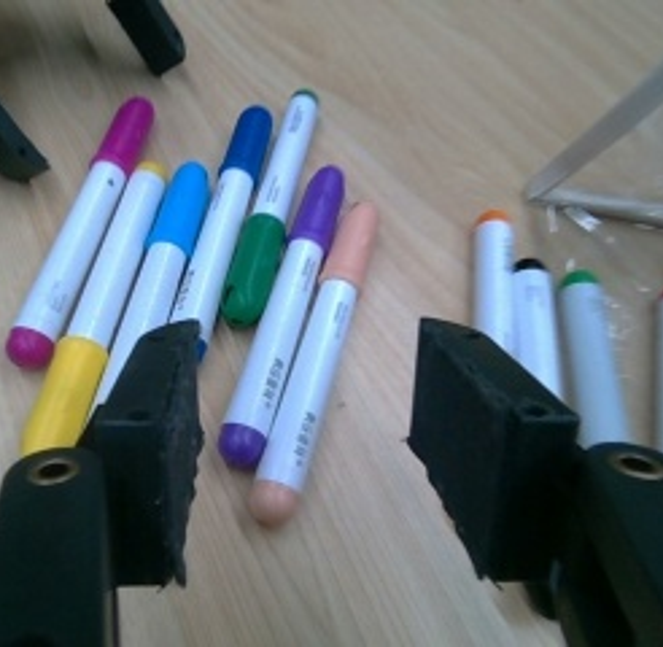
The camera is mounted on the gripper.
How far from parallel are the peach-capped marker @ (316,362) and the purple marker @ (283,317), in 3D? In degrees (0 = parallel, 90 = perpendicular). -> 1 degree
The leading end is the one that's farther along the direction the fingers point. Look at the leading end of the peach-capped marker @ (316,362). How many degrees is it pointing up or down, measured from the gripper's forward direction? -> up by 38 degrees
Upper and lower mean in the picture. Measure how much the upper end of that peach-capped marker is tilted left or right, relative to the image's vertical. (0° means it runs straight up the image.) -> right by 17 degrees
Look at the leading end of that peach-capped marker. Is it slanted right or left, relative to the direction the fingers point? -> right
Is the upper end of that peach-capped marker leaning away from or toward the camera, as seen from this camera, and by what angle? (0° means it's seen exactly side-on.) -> away by 33 degrees
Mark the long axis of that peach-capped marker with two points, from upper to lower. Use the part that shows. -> (364,202) and (267,526)
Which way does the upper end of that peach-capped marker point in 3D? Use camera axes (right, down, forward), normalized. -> [0.23, -0.79, 0.57]
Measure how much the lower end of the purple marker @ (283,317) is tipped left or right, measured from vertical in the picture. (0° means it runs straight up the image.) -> left by 18 degrees
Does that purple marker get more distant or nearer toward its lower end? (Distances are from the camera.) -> nearer
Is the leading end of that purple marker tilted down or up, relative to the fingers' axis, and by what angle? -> up by 39 degrees
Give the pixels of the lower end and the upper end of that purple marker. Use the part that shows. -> (234,466) and (333,167)
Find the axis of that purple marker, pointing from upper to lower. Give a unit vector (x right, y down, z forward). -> [-0.22, 0.80, -0.56]
